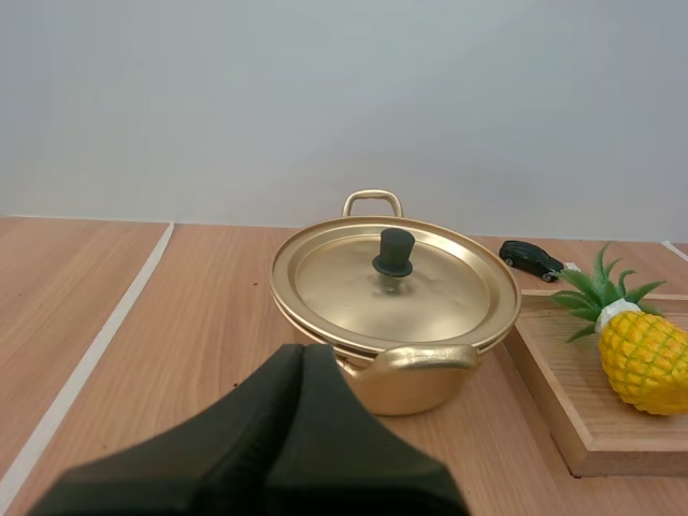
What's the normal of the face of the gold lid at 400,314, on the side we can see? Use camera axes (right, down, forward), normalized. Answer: (0.05, -0.85, -0.52)
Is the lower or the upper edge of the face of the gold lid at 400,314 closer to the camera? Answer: The lower edge
